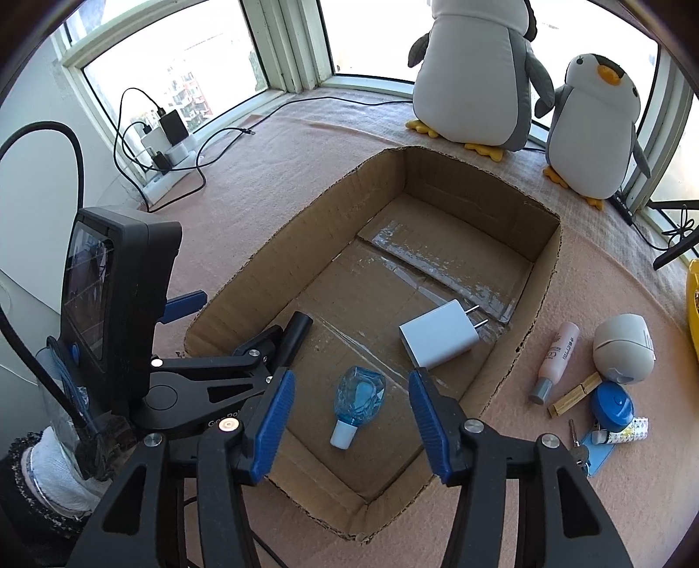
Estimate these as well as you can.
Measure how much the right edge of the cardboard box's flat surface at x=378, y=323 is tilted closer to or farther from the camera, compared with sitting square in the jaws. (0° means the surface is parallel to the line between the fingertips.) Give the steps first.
Normal (right, down, forward): (-0.16, -0.50, -0.85)
Line between the fingertips: (1.00, 0.00, 0.00)
Result: 9° closer to the camera.
